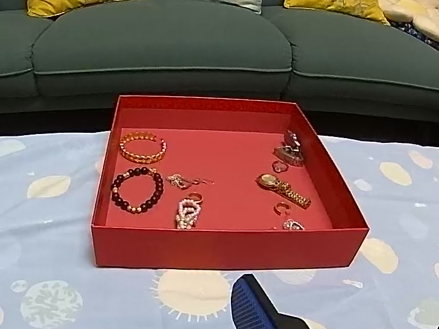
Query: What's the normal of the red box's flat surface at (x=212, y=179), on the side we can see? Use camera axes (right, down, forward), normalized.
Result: [0.13, -0.81, -0.58]
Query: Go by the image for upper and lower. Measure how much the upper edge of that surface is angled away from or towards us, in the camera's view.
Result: 52 deg away
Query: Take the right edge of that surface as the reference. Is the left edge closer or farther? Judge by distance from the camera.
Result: Closer
